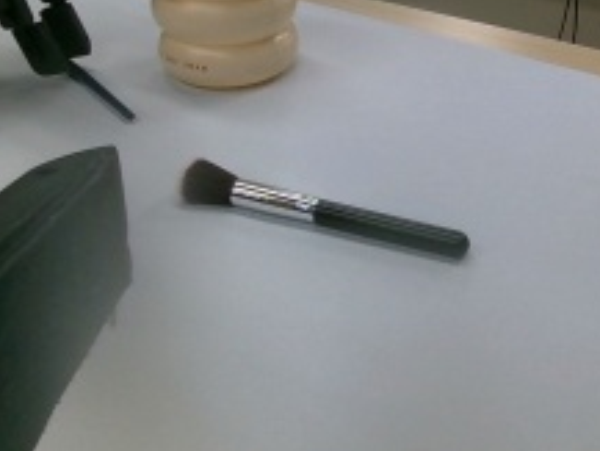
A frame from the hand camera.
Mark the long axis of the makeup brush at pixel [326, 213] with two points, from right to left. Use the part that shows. [467, 248] and [183, 178]
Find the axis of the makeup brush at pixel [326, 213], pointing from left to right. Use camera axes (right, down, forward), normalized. (0.91, 0.24, -0.34)
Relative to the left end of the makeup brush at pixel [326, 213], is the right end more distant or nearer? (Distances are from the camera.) Nearer.
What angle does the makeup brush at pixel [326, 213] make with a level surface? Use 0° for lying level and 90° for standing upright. 1°.
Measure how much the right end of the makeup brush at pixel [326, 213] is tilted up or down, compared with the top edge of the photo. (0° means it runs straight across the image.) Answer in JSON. {"direction": "down", "degrees": 14}
